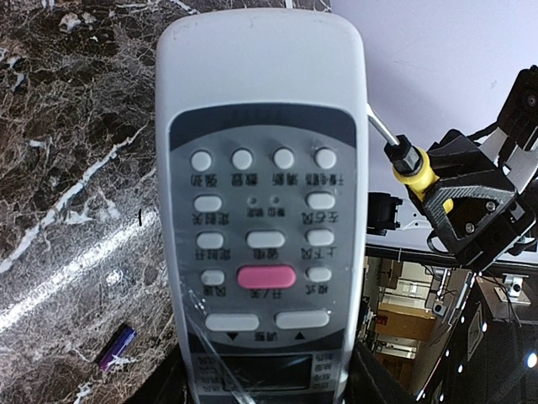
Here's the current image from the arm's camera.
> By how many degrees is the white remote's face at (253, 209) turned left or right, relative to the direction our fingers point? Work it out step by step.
Normal (right, down, forward): x=0.03, y=0.11, z=-0.99
Fingers: x=-0.02, y=-0.40, z=0.92
Result: right by 1 deg
